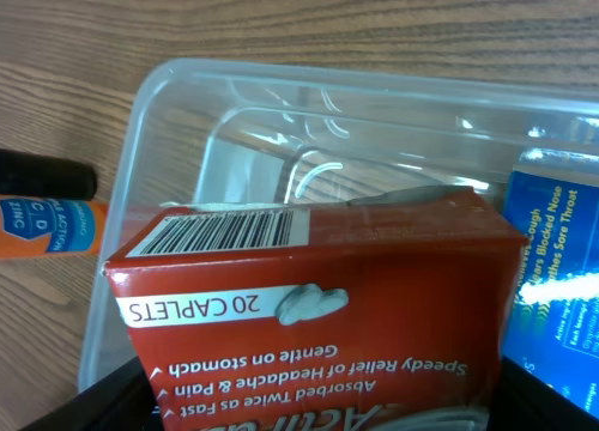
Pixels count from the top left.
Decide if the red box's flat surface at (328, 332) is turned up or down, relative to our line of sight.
Down

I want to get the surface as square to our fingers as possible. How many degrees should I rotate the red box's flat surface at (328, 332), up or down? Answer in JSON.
{"turn": "down", "degrees": 4}

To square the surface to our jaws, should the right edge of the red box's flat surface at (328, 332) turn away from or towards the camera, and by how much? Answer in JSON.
{"turn": "towards", "degrees": 4}

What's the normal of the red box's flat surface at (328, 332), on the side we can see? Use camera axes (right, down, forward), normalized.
x=0.01, y=0.35, z=-0.93

